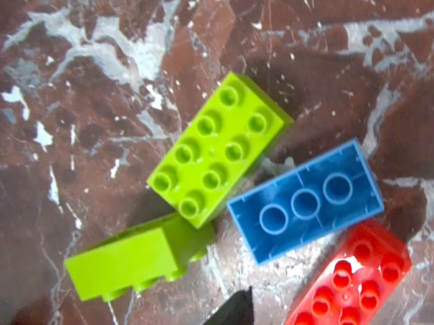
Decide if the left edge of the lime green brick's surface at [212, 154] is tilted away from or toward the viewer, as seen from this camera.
Away
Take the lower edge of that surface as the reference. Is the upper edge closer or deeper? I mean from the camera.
Closer
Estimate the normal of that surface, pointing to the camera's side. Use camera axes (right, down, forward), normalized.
x=-0.48, y=0.16, z=-0.86
